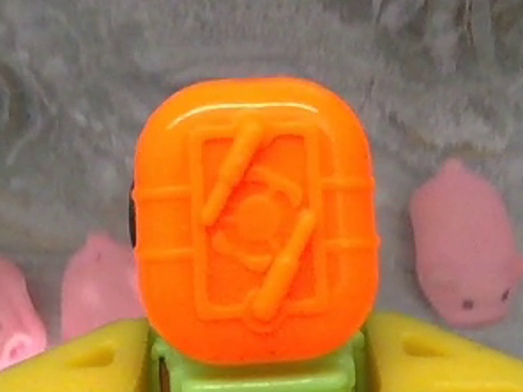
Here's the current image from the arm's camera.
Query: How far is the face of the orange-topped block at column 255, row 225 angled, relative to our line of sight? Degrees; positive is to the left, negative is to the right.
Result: -2
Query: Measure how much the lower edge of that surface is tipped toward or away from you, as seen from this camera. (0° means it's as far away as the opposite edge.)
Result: 4 degrees away from me
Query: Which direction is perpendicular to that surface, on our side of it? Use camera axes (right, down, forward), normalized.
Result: [0.04, 0.03, -1.00]
